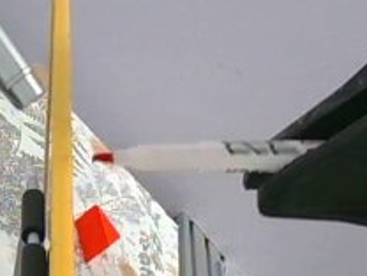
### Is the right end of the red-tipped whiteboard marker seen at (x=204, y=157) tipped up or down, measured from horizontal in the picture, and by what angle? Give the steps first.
Ends: right (x=319, y=154); left (x=94, y=159)
Result: 1° up.

